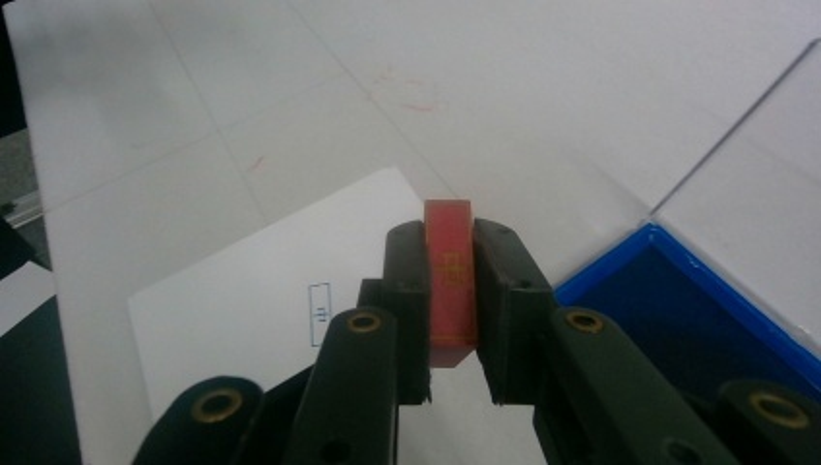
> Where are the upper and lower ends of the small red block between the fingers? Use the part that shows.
x=449, y=200 and x=456, y=367
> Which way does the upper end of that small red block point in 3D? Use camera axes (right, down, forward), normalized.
(0.01, -0.91, 0.42)
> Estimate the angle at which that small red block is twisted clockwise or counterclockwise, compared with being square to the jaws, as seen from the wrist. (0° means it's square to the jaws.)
0 deg
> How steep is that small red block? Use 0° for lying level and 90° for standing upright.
6 deg
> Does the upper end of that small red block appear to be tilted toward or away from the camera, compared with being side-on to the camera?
Away from the camera
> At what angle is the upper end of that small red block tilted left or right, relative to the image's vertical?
Left by 2 deg
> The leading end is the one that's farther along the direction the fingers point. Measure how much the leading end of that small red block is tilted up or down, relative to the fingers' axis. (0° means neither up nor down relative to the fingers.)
Up by 47 deg
